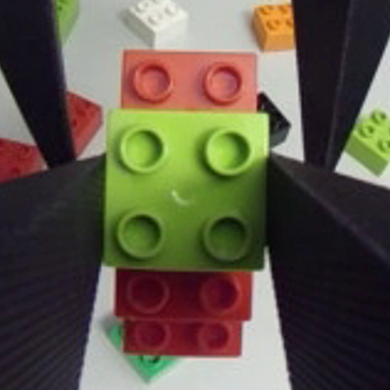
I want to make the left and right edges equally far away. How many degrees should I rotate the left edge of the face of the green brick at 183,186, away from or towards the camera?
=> turn it 1 degree towards the camera
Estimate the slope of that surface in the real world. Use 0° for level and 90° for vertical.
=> 36 degrees
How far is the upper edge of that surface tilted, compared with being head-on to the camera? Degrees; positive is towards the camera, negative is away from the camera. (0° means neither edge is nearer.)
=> 5
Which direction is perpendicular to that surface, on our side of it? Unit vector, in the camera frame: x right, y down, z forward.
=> (0.01, 0.11, -0.99)
